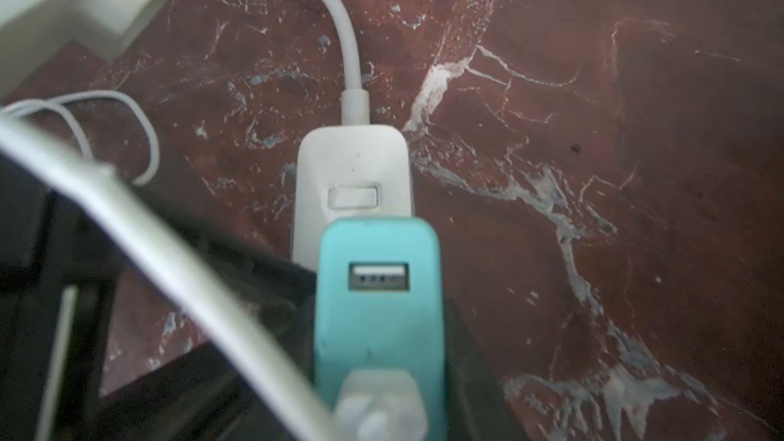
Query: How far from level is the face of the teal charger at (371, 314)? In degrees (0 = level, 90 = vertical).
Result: 4°
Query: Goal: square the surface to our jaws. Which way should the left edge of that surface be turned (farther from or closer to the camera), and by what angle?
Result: 0°
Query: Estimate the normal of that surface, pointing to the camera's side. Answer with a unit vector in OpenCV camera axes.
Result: (0.04, -0.05, -1.00)
